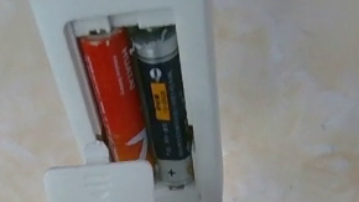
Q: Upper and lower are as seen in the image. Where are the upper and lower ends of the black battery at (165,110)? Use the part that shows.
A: (152,27) and (177,187)
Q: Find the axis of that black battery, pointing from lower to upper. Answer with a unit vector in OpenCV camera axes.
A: [-0.13, -0.88, -0.45]
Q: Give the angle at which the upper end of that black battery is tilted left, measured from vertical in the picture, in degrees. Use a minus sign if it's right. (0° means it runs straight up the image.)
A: 9
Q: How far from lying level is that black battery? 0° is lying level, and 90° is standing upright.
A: 28 degrees
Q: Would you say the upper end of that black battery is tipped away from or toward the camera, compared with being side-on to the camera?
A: Toward
